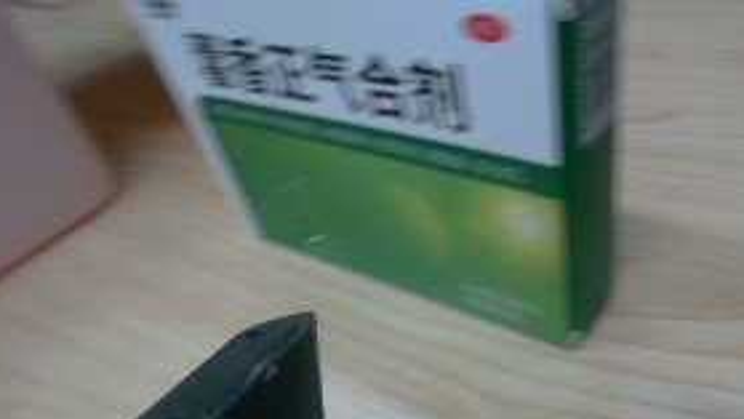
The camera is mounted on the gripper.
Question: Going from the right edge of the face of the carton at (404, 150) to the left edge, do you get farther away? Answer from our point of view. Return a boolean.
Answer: true

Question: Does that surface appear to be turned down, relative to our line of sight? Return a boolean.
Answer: true

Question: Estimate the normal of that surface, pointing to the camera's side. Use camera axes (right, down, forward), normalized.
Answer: [-0.64, 0.53, -0.55]

